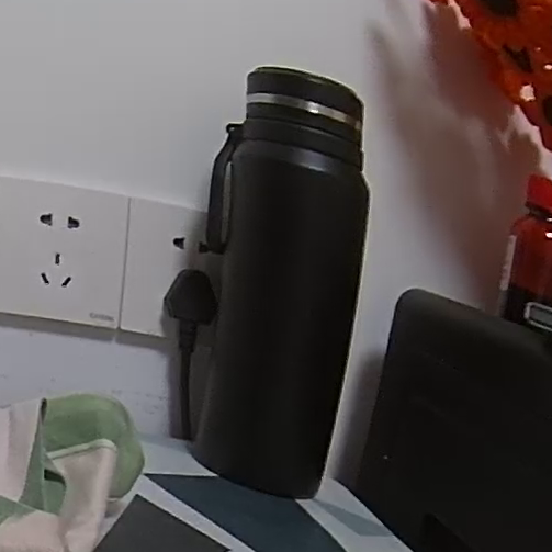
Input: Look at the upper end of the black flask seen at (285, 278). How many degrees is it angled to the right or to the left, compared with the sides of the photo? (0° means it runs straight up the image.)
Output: 3° to the right.
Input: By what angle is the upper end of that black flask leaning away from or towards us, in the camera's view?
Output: 0°.
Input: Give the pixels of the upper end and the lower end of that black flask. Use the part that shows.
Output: (286, 68) and (261, 490)
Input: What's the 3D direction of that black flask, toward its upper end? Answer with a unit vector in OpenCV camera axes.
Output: x=0.13, y=-0.99, z=0.00
